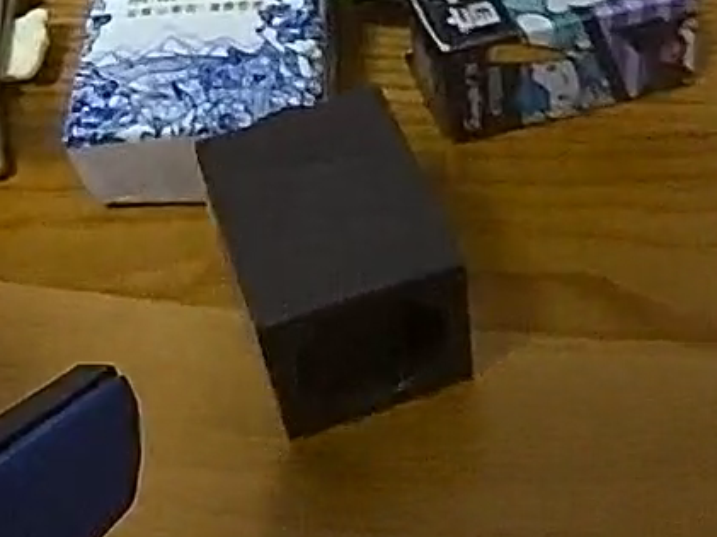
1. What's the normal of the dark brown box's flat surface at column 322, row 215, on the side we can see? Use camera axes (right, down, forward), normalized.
[-0.11, -0.63, -0.77]
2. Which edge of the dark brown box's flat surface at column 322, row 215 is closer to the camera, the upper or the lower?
The lower edge.
